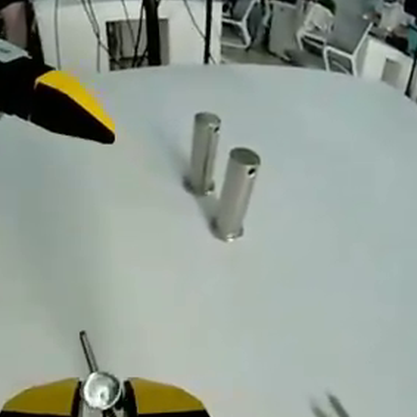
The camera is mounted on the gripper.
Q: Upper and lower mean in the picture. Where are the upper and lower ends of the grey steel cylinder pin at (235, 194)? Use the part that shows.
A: (246, 148) and (223, 240)
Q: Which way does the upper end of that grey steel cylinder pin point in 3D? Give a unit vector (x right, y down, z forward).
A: x=0.16, y=-0.74, z=-0.65
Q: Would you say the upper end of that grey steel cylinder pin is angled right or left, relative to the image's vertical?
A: Right
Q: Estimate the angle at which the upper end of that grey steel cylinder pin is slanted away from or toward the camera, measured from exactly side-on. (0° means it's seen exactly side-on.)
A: 38 degrees toward the camera
